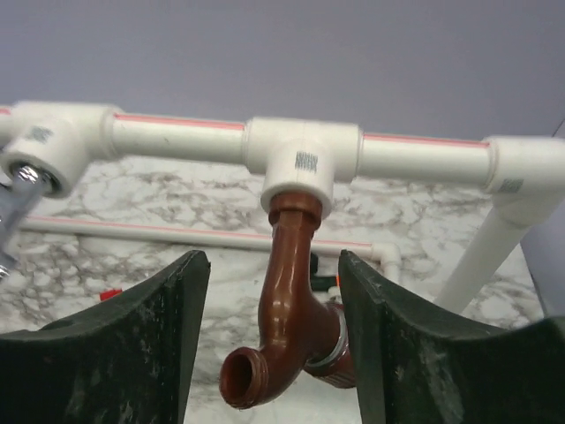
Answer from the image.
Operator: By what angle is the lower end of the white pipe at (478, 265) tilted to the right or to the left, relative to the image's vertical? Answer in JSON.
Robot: {"direction": "left", "degrees": 36}
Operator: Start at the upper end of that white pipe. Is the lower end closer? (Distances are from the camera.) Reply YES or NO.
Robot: NO
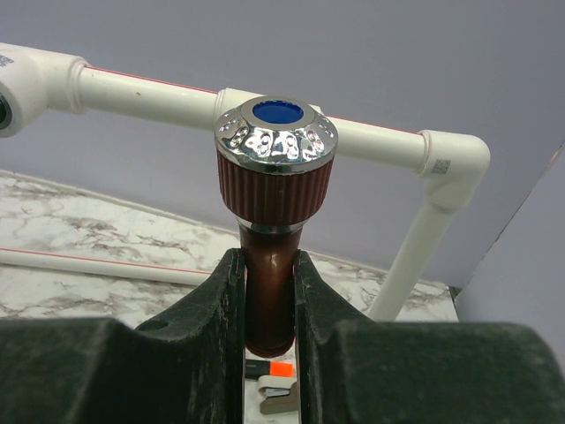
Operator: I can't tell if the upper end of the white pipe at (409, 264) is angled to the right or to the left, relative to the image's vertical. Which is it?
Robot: Right
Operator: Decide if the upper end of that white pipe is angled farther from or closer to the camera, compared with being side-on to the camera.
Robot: Closer
